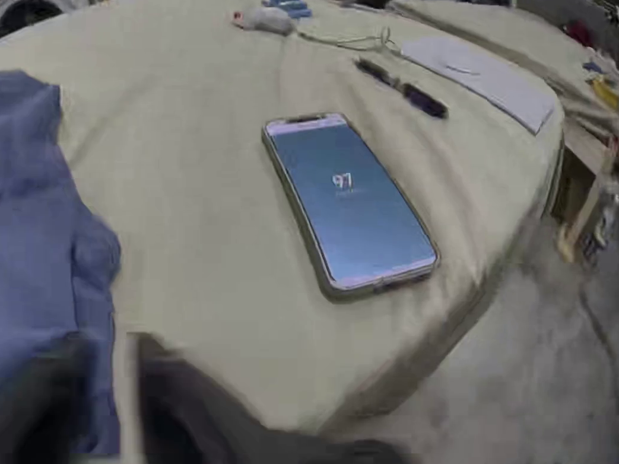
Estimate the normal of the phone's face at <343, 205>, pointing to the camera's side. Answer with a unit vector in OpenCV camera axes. x=0.16, y=-0.65, z=-0.74
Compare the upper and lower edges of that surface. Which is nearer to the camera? Lower.
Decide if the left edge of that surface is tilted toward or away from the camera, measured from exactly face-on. Toward.
